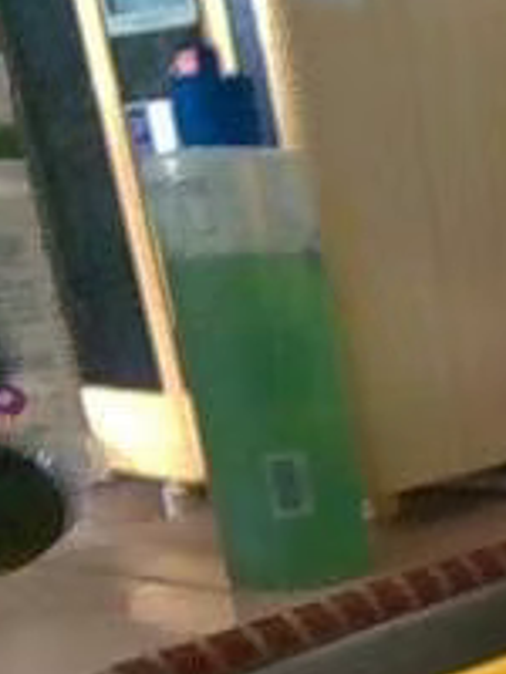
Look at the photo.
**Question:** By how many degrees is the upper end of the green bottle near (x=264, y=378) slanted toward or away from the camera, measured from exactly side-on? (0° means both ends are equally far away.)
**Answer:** toward the camera by 6°

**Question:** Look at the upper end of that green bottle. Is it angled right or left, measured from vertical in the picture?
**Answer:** left

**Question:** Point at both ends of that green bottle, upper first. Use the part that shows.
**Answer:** (x=232, y=149) and (x=294, y=588)

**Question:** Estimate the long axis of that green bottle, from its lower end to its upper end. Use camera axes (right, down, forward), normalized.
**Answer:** x=-0.08, y=-0.99, z=-0.07

